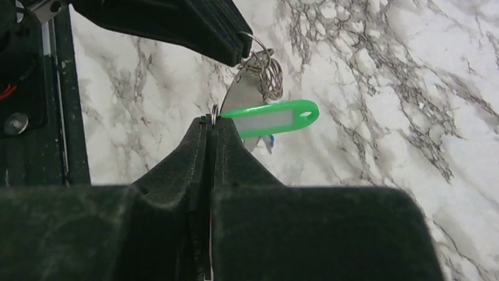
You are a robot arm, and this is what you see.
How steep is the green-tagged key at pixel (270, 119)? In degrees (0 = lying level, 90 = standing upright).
3 degrees
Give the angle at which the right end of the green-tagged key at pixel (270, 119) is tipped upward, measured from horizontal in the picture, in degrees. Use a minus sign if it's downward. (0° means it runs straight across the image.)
9
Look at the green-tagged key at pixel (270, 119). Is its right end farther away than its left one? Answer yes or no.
yes
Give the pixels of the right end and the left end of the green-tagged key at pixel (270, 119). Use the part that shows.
(318, 111) and (223, 127)
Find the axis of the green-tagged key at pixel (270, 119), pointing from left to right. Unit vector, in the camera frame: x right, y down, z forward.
(0.98, -0.16, 0.08)
